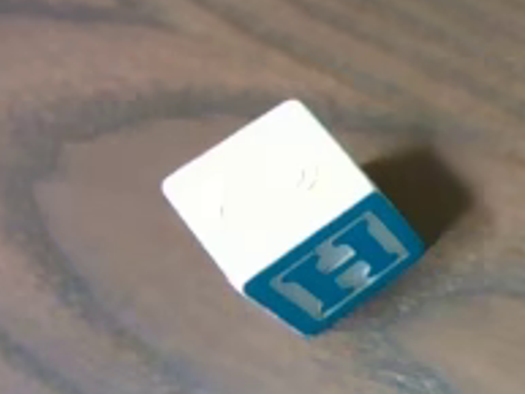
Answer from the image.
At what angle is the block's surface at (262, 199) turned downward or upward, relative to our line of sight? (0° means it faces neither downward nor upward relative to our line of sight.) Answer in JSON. {"direction": "up", "degrees": 29}
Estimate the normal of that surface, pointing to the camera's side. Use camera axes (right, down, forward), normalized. [-0.41, -0.44, -0.80]
